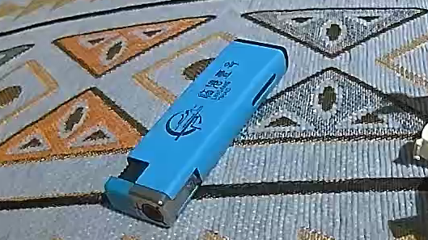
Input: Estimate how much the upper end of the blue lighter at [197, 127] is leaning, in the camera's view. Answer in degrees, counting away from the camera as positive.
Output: 36
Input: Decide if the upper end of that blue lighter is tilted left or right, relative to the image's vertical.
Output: Right.
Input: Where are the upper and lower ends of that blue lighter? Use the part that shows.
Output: [271, 36] and [128, 223]
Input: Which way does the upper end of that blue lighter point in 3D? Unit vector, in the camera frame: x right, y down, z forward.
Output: x=0.49, y=-0.65, z=0.58
